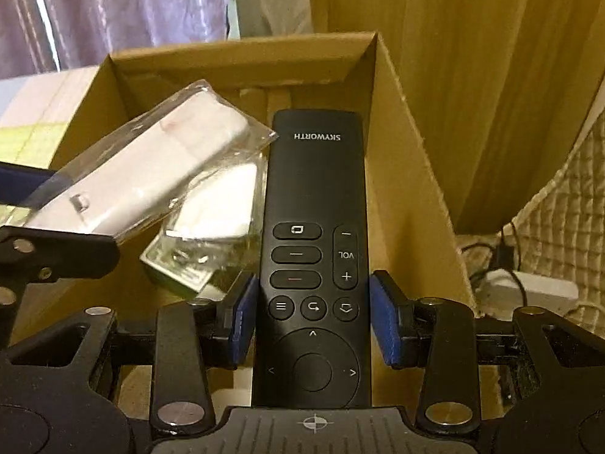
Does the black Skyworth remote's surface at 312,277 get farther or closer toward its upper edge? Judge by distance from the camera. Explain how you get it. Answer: Normal (right, down, forward): x=0.00, y=-0.46, z=-0.89
Result: Farther.
